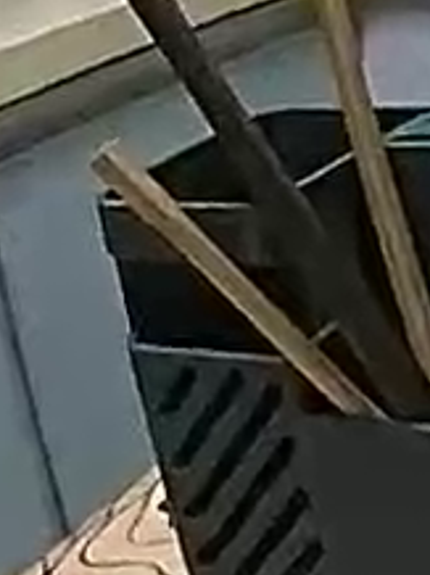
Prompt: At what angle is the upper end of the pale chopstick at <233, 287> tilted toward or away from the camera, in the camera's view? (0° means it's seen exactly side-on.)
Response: Toward by 6°

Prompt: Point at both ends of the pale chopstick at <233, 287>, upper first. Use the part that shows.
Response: <99, 150> and <370, 421>

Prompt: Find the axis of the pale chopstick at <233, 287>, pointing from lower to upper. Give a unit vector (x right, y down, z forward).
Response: (-0.72, -0.69, -0.09)

